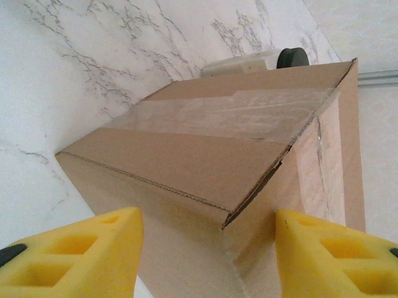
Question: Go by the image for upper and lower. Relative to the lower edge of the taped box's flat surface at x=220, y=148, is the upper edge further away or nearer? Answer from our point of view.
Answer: Further away.

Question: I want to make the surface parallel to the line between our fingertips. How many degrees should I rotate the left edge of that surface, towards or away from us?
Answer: Turn it 19° towards us.

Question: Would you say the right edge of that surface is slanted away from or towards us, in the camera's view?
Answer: Towards us.

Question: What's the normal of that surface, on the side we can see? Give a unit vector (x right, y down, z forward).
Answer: [-0.34, -0.81, -0.47]

